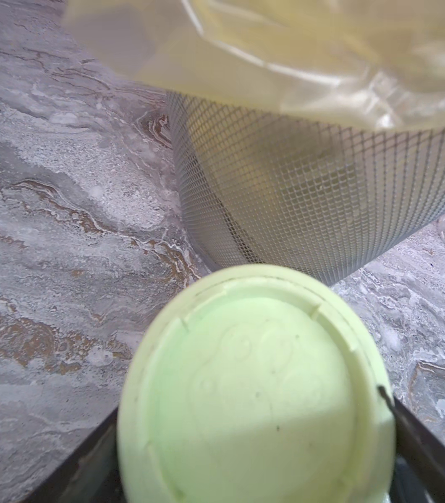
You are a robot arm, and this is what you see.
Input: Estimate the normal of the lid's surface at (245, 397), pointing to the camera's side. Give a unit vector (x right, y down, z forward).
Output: [-0.09, -0.48, -0.87]
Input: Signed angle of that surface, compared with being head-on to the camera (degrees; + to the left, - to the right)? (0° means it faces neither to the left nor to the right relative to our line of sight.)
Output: 1
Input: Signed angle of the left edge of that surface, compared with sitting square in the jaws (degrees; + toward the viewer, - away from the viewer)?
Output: 1
